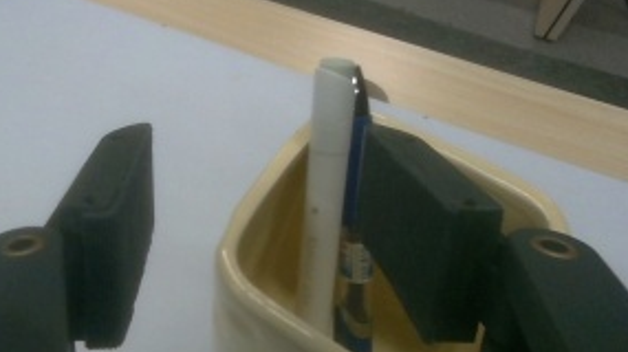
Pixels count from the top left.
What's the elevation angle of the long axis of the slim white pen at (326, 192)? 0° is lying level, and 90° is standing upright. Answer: 60°
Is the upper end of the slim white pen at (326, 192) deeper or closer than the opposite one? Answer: Closer
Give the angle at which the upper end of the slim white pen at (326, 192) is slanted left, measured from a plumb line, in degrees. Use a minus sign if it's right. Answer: 14
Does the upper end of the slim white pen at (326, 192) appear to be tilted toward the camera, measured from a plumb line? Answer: No
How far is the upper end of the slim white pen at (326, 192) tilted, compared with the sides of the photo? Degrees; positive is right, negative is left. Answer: 5
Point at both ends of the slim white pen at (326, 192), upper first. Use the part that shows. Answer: (337, 60) and (313, 332)
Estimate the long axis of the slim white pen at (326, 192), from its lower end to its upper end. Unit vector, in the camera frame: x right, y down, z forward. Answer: [0.08, -0.90, -0.42]
